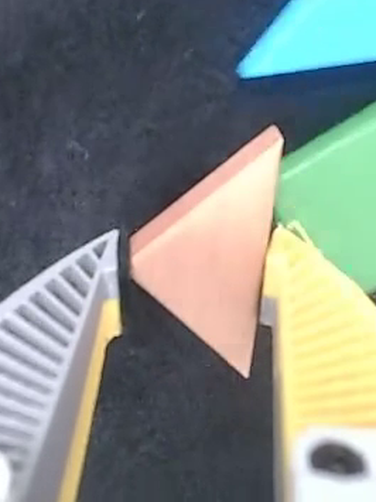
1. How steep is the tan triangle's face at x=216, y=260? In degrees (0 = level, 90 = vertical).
5 deg.
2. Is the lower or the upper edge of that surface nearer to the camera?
Upper.
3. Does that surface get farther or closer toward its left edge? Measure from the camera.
Closer.
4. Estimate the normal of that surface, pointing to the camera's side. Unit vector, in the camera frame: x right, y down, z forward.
x=0.18, y=0.35, z=-0.92
